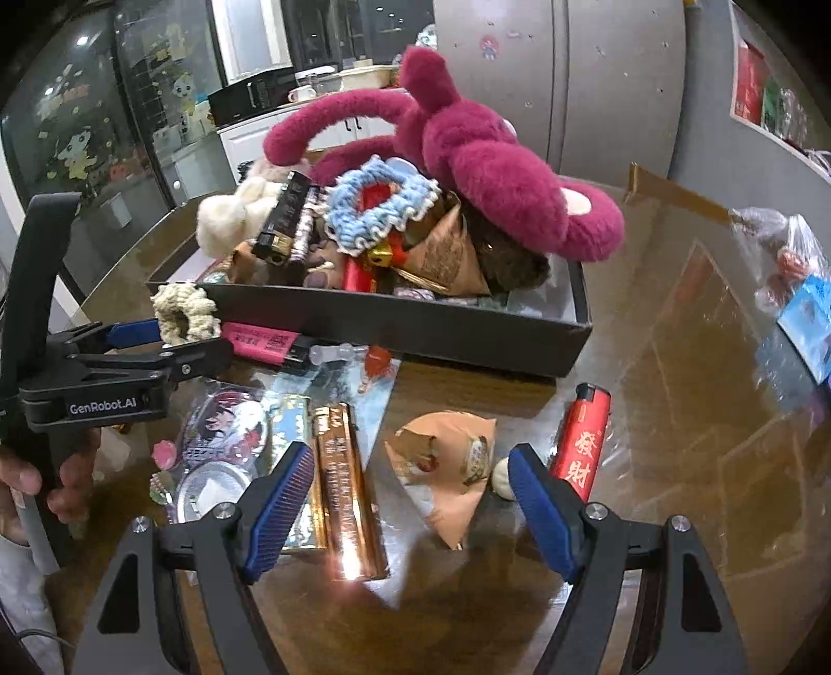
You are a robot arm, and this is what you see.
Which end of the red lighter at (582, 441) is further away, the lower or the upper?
the upper end
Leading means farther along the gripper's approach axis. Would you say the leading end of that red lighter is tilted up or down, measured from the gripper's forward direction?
up
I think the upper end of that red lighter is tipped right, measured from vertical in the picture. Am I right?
yes
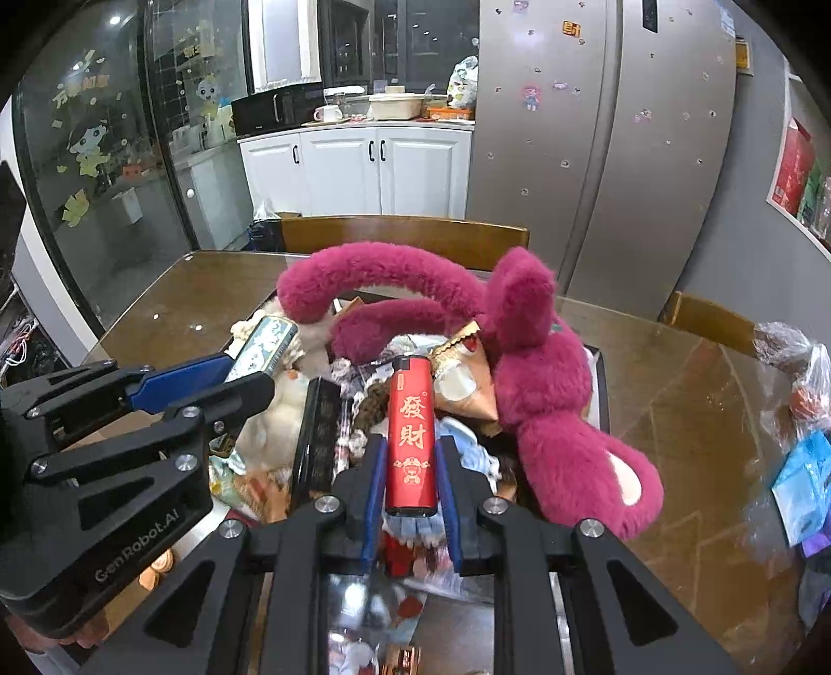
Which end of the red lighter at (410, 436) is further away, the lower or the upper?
the upper end
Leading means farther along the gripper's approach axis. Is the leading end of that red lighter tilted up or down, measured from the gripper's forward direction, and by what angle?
up by 35°
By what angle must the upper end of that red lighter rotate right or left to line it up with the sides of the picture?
turn it right by 1°
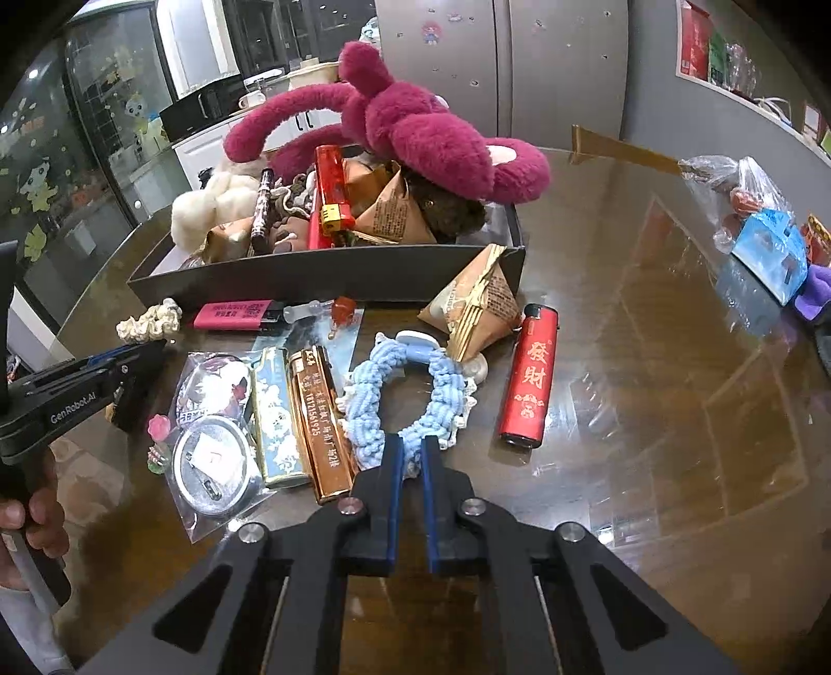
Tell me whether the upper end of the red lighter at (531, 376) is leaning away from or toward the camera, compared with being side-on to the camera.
away from the camera
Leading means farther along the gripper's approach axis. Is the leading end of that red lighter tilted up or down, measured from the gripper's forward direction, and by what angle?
up by 43°
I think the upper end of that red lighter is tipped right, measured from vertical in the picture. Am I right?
yes
